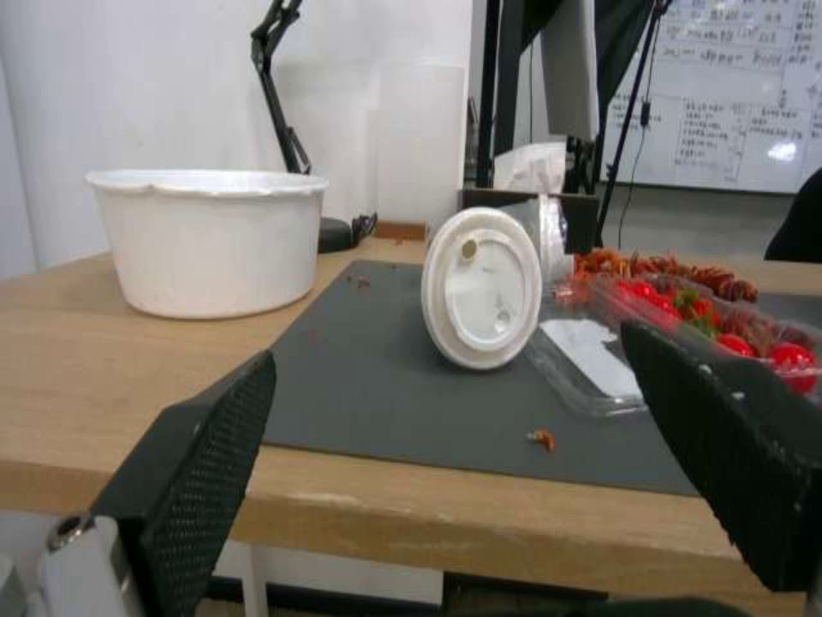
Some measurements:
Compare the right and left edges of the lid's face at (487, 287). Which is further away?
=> right
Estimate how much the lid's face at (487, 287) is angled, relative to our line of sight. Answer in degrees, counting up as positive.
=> -3
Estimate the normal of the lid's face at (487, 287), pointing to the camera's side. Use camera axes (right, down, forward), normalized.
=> (0.13, 0.08, -0.99)
